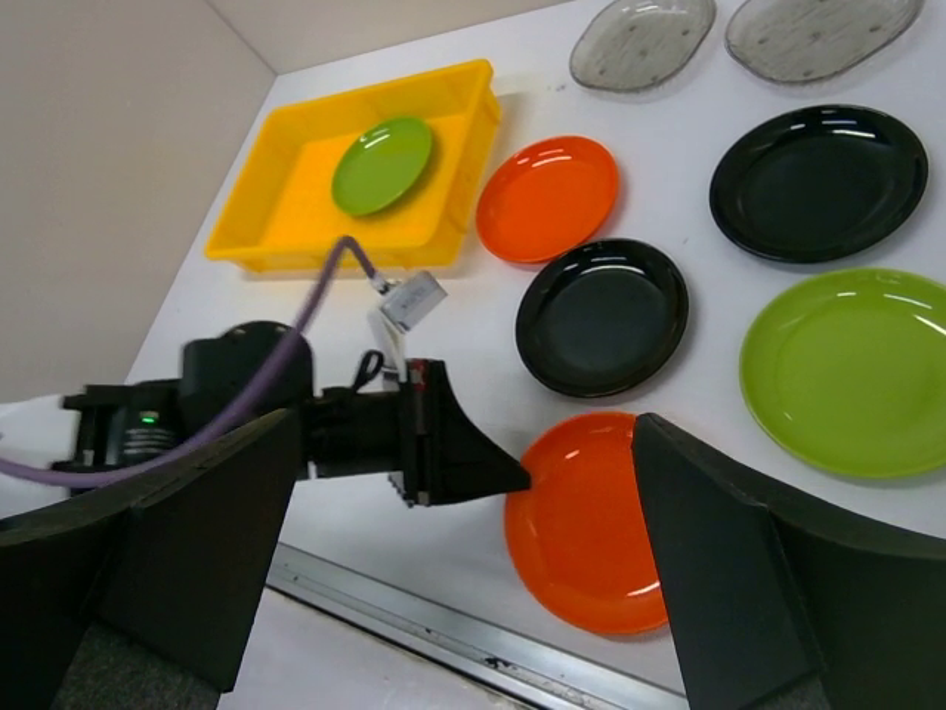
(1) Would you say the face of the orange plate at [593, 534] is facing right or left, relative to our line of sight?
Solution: left
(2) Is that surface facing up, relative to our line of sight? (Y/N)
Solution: Y
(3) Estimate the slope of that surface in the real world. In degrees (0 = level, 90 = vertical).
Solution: 8 degrees
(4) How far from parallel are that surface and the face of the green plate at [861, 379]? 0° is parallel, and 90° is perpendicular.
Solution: 8 degrees
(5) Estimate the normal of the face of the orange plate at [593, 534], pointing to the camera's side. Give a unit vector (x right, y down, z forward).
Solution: [-0.34, -0.44, -0.83]
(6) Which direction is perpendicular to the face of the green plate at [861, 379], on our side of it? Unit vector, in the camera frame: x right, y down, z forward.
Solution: [-0.46, -0.40, -0.79]
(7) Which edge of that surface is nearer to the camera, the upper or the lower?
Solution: lower
